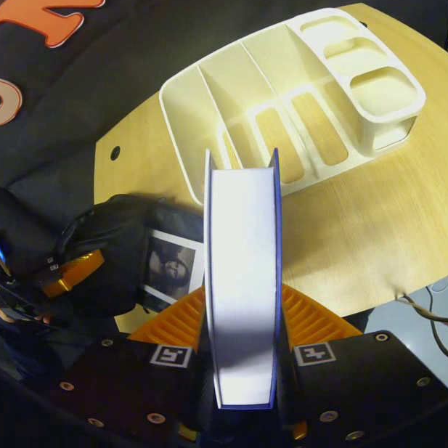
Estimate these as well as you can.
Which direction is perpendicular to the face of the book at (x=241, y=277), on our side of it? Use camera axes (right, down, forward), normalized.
(-0.05, -0.09, -0.99)
